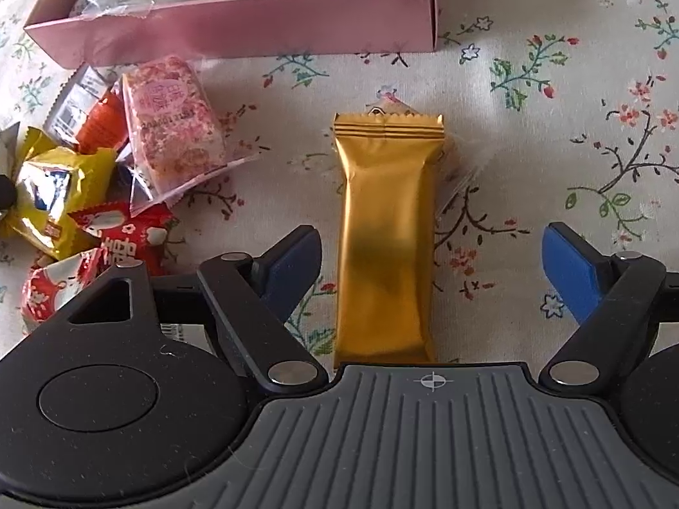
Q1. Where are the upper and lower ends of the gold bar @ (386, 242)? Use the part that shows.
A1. (390, 113) and (384, 370)

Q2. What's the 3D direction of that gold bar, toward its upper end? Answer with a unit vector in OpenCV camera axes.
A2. x=0.04, y=-1.00, z=-0.05

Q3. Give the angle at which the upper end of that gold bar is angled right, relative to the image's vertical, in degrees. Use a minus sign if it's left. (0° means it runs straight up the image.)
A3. 1

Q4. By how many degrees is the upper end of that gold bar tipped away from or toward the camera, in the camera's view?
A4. 1° toward

